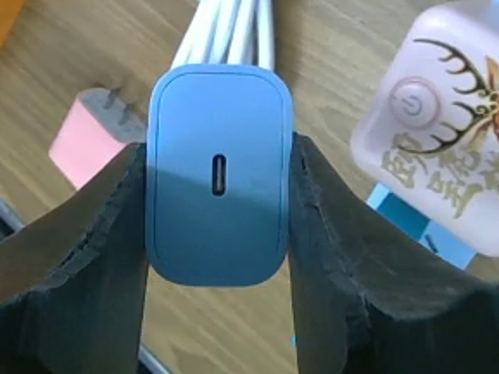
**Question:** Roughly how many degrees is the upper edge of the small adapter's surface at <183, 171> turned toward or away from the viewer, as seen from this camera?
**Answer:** Toward the viewer by 6°.

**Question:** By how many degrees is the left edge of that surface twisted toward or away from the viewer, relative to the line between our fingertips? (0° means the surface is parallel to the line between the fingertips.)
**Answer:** Toward the viewer by 3°.

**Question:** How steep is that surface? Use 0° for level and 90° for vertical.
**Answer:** 37°.

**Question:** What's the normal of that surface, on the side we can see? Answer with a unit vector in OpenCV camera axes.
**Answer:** (0.05, 0.12, -0.99)

